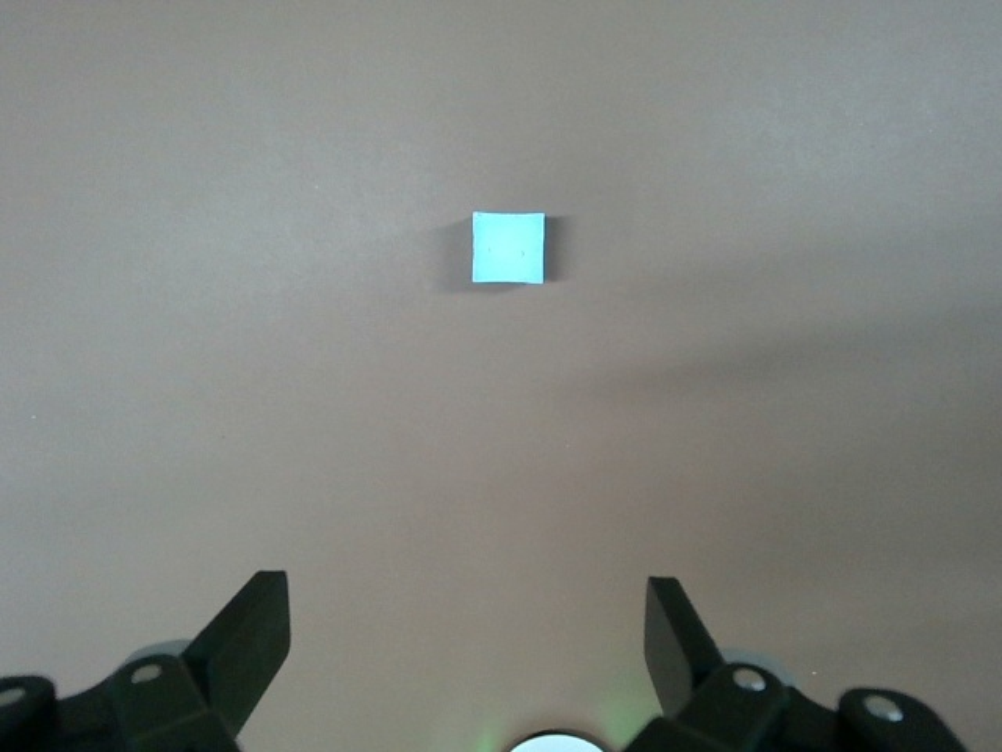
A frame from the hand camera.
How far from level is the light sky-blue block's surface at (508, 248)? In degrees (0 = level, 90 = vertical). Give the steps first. Normal (right, down, forward): (-0.12, 0.19, -0.97)
Up: (-0.03, 0.20, -0.98)
Result: 5°.
